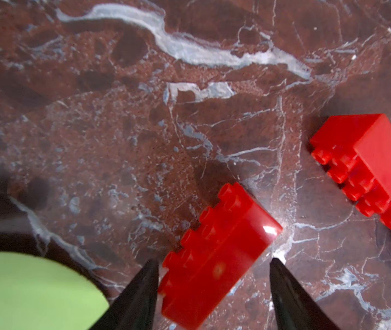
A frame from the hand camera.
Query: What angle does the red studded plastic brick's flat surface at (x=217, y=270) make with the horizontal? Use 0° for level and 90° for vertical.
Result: 2 degrees
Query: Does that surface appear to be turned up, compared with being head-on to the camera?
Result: no
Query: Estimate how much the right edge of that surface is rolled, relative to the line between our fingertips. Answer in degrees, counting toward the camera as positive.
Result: -6
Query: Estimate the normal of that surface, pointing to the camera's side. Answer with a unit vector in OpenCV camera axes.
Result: [0.03, 0.18, -0.98]
